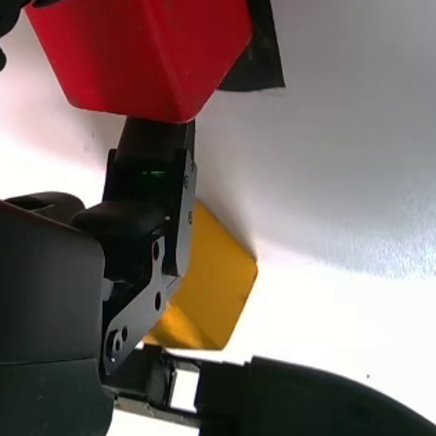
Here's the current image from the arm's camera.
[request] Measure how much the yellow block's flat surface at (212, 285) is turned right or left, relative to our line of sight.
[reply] Right by 42 deg.
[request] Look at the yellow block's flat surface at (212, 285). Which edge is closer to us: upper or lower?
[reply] The lower edge.
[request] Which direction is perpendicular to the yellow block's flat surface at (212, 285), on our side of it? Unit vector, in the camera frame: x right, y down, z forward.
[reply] [0.66, -0.27, -0.70]
